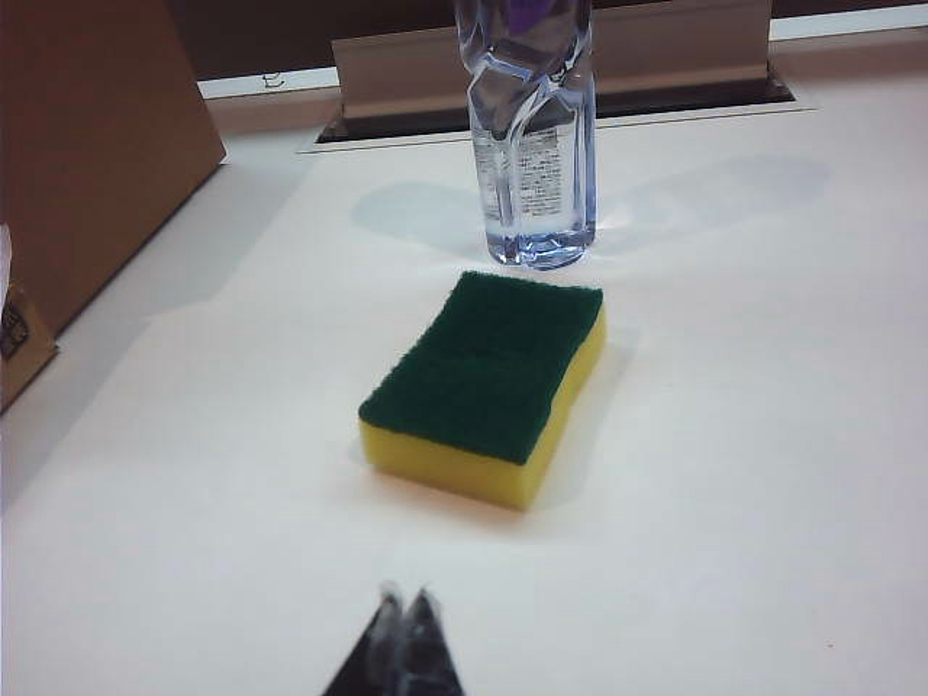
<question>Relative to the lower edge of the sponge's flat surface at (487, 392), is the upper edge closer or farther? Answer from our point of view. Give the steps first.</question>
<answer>Normal (right, down, forward): [-0.13, -0.76, -0.64]
Result: Farther</answer>
